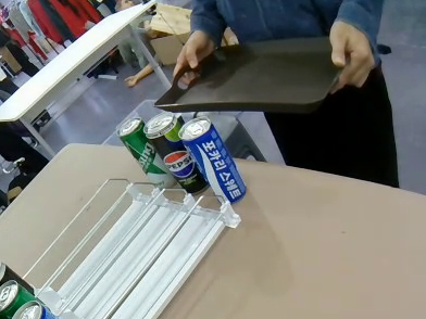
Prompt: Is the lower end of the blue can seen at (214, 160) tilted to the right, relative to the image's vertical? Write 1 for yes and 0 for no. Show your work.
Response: Ends: lower (236, 201); upper (190, 119)
Result: 1

